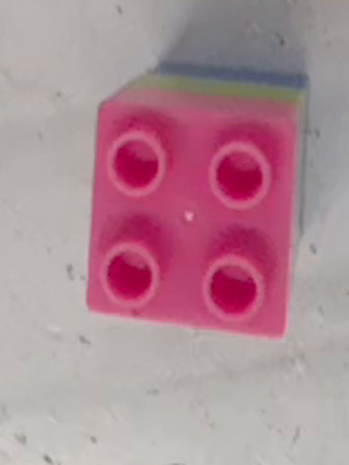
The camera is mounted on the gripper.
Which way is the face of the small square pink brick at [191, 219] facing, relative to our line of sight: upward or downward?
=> Downward
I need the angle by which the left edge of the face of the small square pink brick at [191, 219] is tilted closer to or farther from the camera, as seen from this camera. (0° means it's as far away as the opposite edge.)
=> Farther from the camera by 8 degrees
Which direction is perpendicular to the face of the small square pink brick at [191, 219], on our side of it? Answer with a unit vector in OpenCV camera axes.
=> (-0.15, 0.28, -0.95)
